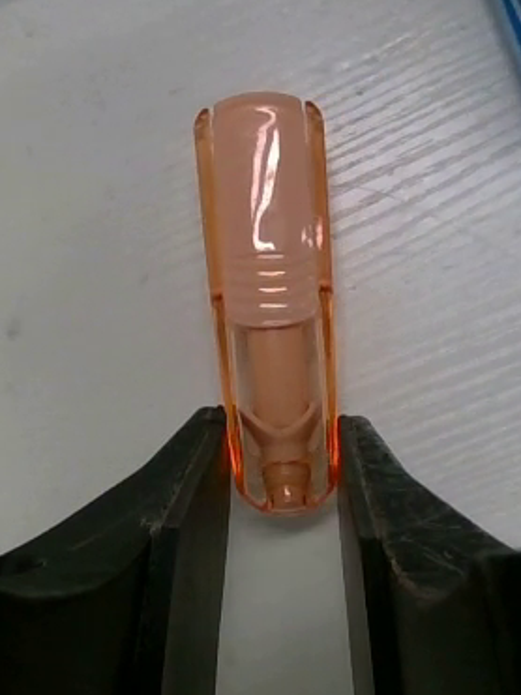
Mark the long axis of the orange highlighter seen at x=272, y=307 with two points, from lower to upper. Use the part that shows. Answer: x=288, y=514 and x=256, y=92
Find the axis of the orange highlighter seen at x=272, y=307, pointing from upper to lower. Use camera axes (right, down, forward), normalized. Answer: (0.07, 1.00, -0.02)
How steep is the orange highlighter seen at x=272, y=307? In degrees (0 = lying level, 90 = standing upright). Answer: 5°.
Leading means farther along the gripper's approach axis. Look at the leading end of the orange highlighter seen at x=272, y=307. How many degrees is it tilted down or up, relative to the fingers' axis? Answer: 38° up.
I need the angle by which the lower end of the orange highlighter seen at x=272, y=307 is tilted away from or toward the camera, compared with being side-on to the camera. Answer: 5° toward the camera.
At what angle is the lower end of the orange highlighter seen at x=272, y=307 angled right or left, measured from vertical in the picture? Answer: 4° right.
